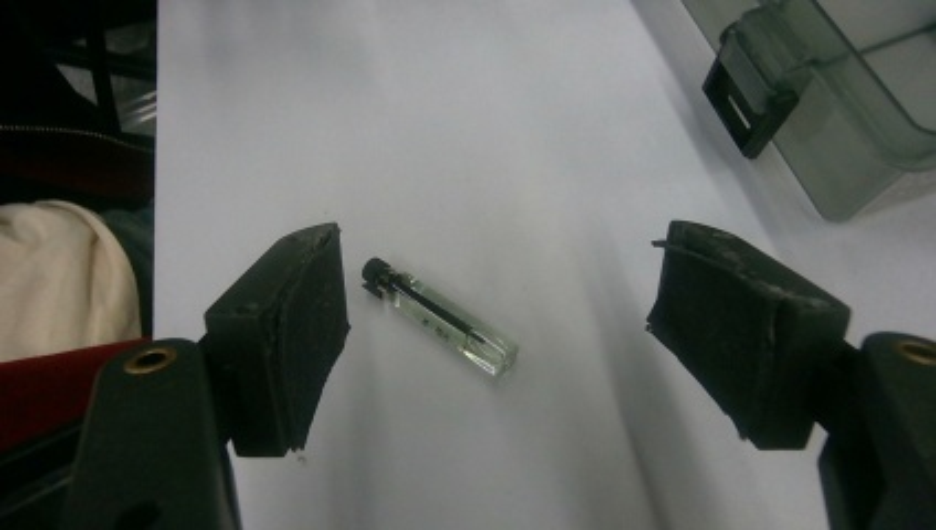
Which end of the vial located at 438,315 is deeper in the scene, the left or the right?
Left.
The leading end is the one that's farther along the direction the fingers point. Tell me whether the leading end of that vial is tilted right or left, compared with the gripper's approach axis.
Left.
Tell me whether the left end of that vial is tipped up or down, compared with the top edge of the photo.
Up.
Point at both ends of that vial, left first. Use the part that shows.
365,267 and 512,364
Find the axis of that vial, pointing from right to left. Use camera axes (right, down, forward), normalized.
x=-0.82, y=-0.50, z=0.30
